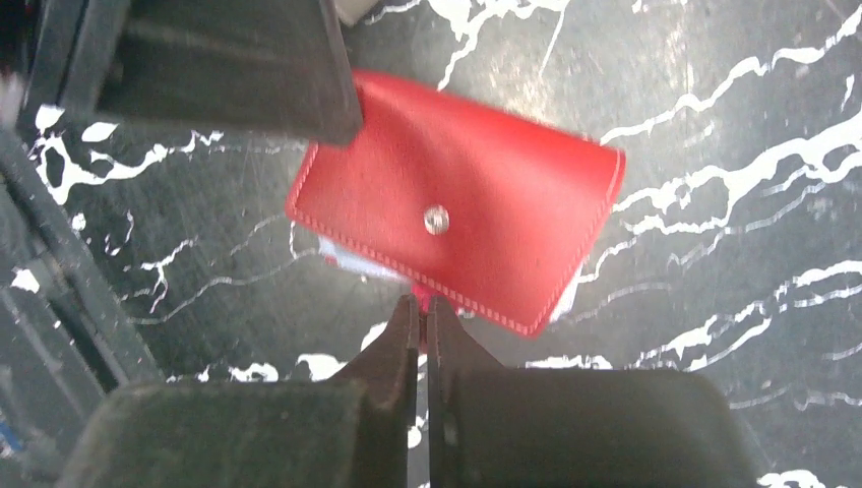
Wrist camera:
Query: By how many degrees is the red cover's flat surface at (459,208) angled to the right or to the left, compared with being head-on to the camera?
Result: Left by 1°
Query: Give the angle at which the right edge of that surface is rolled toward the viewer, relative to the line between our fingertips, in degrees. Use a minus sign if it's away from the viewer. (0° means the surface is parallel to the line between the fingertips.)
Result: 5
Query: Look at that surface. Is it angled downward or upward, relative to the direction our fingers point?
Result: Up
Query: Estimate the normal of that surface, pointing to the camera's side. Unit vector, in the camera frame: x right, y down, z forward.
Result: (-0.08, 0.19, -0.98)
